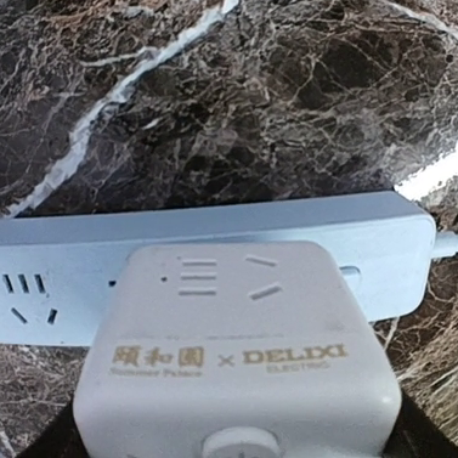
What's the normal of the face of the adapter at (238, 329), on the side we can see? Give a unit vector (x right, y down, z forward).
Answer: x=0.00, y=-0.91, z=-0.42
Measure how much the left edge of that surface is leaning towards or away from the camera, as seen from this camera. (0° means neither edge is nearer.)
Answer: 1 deg towards
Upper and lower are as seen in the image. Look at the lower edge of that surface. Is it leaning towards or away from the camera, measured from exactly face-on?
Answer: towards
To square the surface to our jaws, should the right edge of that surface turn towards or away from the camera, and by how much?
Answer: turn it 1 deg towards the camera
